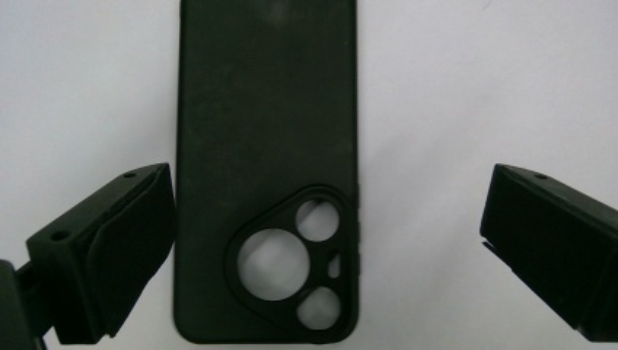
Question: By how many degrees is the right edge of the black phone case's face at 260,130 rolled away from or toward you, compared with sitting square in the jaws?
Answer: Away from me by 3°.

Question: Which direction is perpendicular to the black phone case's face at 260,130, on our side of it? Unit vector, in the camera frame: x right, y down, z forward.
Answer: [0.04, -0.05, -1.00]

